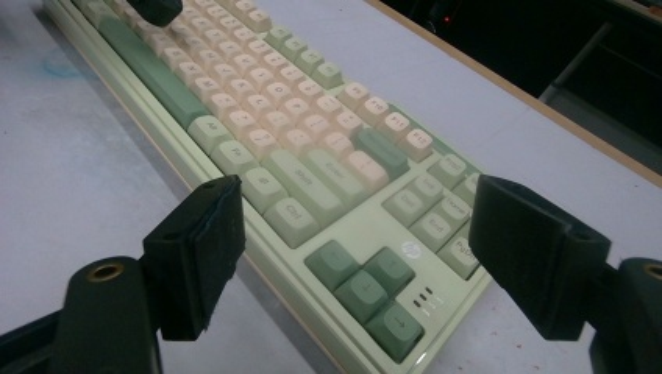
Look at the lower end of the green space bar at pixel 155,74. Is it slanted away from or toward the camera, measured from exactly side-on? toward
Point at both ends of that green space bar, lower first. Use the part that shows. 198,120 and 104,19
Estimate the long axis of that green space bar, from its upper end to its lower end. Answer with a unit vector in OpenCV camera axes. x=0.67, y=0.64, z=-0.36
